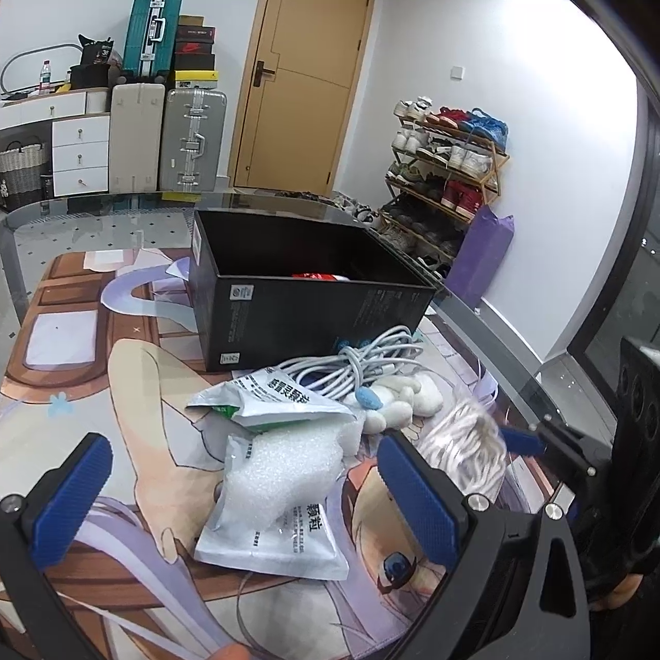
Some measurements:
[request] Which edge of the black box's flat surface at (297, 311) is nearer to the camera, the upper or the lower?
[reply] upper
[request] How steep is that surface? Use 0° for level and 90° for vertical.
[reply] 90°
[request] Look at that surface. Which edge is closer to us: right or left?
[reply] left
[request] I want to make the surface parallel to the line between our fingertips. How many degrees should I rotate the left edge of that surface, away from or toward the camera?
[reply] turn it away from the camera by 14°
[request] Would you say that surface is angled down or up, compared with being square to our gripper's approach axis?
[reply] down
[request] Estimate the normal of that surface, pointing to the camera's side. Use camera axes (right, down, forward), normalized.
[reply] (0.42, 0.63, -0.65)
